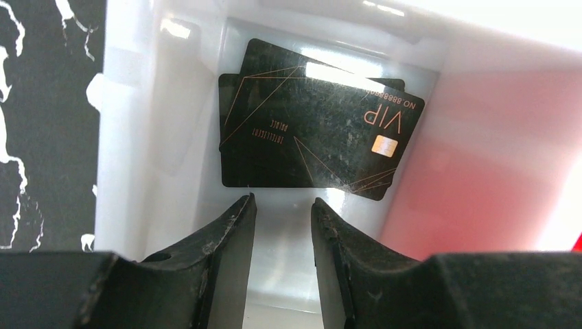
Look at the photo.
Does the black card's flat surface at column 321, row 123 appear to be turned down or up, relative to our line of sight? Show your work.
Normal (right, down, forward): (0.05, 0.29, -0.95)
Result: Down
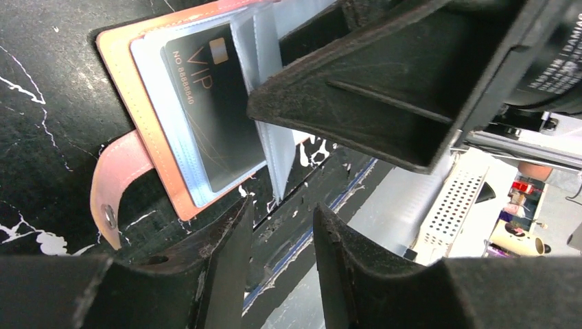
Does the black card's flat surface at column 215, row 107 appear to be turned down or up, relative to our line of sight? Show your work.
Normal (right, down, forward): (0.74, 0.37, -0.56)
Result: Down
